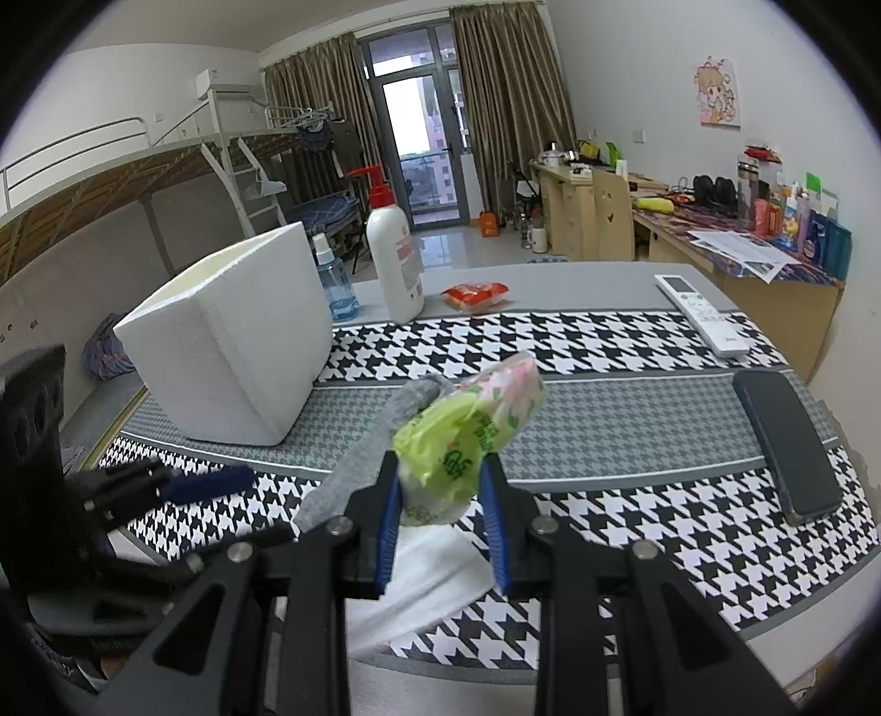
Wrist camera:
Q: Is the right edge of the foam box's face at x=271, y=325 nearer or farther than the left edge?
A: farther
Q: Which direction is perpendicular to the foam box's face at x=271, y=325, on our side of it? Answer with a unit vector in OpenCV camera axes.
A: [0.98, -0.05, -0.22]
